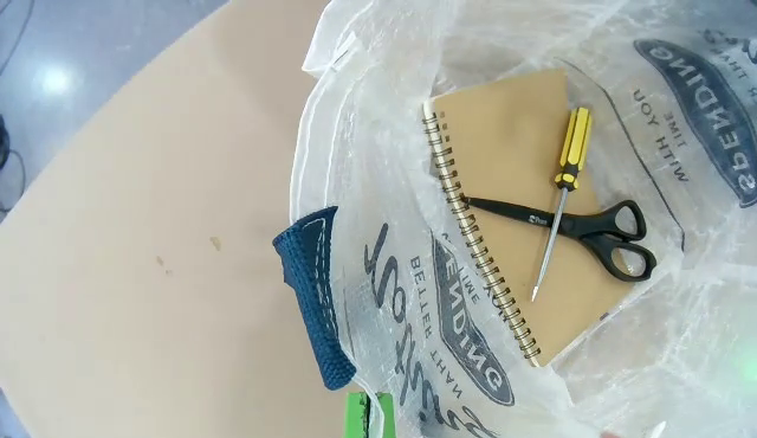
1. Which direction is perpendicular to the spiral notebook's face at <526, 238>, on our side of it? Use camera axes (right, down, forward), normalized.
[0.36, -0.11, -0.93]
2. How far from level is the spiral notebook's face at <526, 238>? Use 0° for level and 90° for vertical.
21°
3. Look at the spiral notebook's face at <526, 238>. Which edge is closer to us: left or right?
The left edge
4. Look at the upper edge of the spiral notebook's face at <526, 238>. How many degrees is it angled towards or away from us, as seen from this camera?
Away from us by 4°
